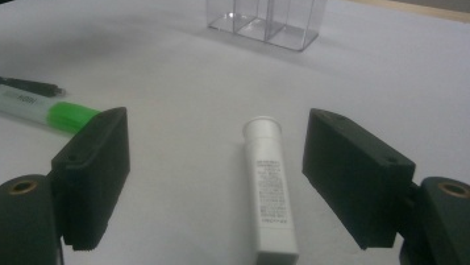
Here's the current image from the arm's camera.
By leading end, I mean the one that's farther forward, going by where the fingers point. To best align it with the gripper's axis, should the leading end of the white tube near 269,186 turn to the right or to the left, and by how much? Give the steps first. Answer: Ends: upper 261,117; lower 277,264
Axis, lower to upper (right, down, forward): [-0.01, -0.73, 0.68]
Fingers: [-0.15, -0.38, 0.91]
Result: Turn it left by 6 degrees
